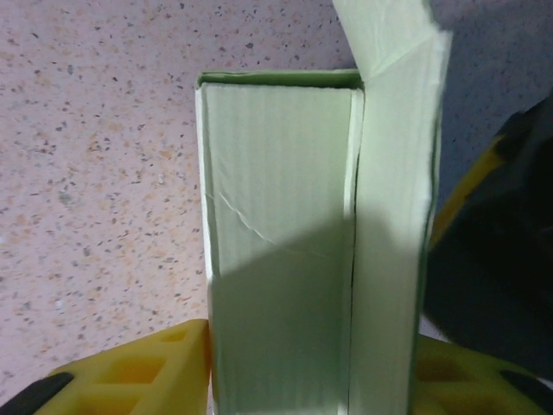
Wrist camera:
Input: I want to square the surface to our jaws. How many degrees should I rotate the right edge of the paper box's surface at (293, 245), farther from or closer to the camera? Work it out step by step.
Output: Normal (right, down, forward): [0.05, 0.16, -0.99]
Line between the fingertips: [1.00, -0.01, -0.01]
Result: Turn it 3° closer to the camera.
